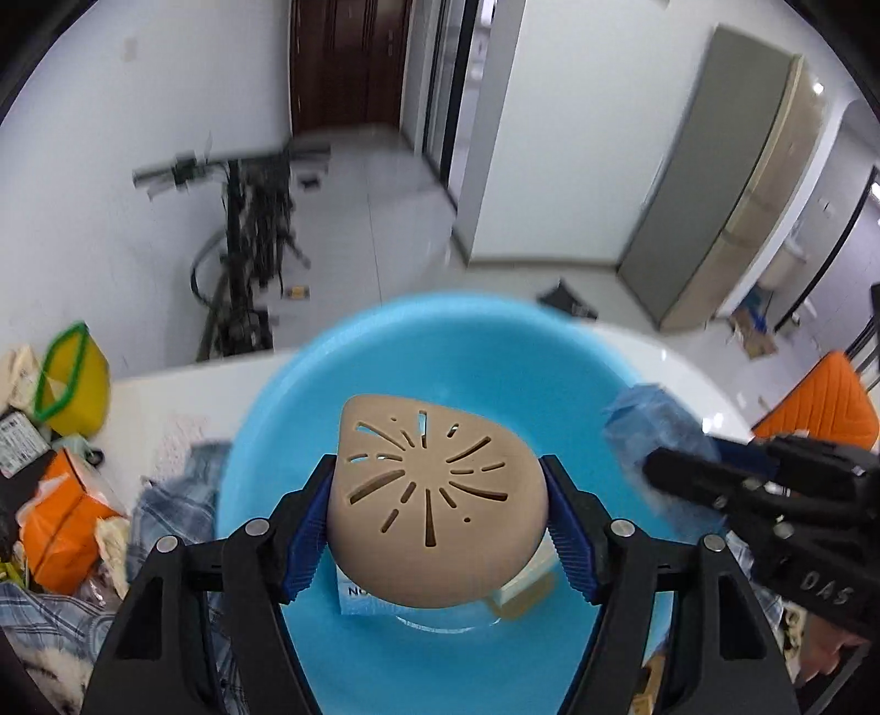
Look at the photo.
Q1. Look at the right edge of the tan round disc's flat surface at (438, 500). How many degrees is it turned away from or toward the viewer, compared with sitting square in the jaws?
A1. Away from the viewer by 4 degrees.

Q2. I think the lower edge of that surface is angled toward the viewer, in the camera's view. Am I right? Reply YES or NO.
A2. YES

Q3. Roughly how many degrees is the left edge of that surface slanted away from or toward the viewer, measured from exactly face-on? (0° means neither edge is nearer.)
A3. Toward the viewer by 5 degrees.

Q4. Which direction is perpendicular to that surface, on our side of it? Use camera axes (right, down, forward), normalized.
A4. [0.08, -0.82, -0.57]

